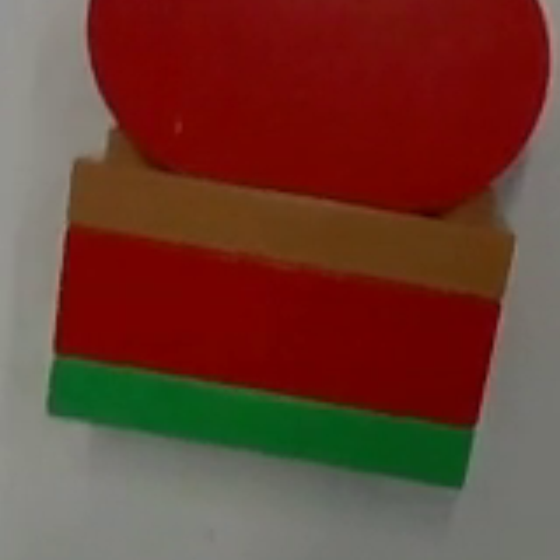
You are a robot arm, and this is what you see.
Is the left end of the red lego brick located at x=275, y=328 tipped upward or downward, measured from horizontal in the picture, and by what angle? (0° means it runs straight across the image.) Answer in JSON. {"direction": "up", "degrees": 11}
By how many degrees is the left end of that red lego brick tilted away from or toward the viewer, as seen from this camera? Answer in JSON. {"direction": "away", "degrees": 4}
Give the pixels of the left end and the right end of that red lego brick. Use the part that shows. x=59, y=286 and x=487, y=370
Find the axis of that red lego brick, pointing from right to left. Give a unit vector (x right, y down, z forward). (-0.98, -0.19, 0.07)
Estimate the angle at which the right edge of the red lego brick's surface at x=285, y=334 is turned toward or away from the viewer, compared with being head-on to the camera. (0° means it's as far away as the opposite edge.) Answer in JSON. {"direction": "toward", "degrees": 6}
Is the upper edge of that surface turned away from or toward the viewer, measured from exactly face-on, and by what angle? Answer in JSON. {"direction": "toward", "degrees": 11}
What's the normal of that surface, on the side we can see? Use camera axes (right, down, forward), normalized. (-0.10, 0.15, -0.98)
